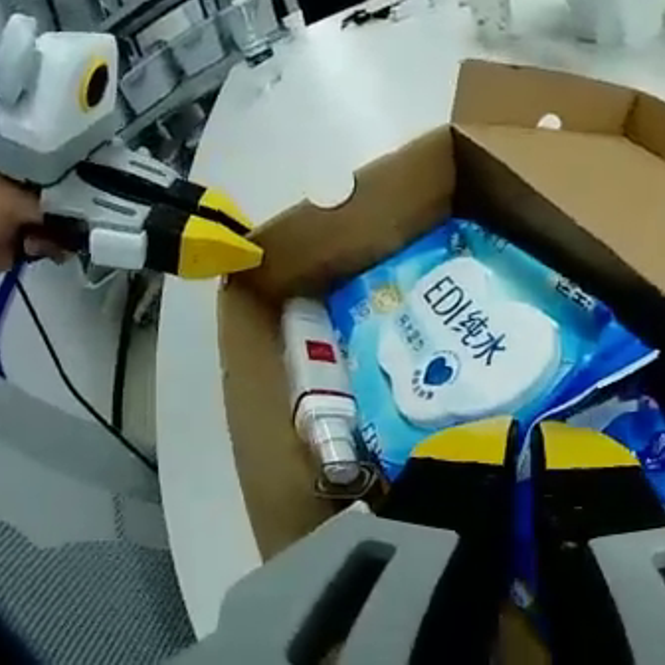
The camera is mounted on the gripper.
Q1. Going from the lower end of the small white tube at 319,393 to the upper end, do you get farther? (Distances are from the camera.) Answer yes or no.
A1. yes

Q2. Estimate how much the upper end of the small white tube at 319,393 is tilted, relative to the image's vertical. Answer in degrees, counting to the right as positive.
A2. -12

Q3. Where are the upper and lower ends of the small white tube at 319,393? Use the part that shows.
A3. 303,298 and 344,486

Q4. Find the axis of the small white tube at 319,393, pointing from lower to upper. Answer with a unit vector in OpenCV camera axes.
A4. [-0.15, -0.77, 0.62]

